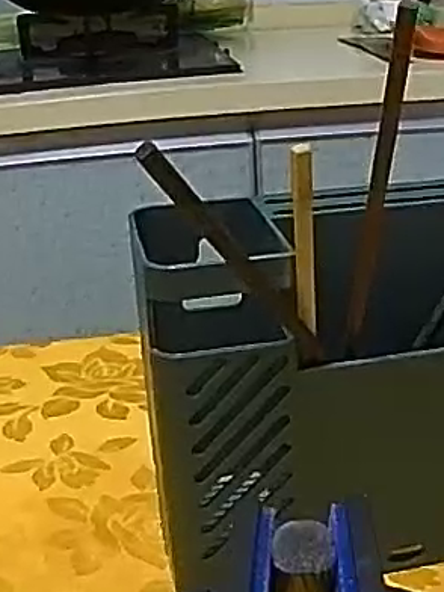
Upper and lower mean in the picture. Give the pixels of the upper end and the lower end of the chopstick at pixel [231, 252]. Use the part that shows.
[140, 145] and [322, 359]

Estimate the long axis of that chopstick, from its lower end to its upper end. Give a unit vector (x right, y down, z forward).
(-0.50, -0.55, -0.66)

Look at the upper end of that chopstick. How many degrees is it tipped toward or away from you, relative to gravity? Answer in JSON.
{"direction": "toward", "degrees": 27}

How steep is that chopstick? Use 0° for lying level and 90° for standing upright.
52°

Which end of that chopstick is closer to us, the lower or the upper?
upper

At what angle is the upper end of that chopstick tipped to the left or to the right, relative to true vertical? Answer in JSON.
{"direction": "left", "degrees": 30}

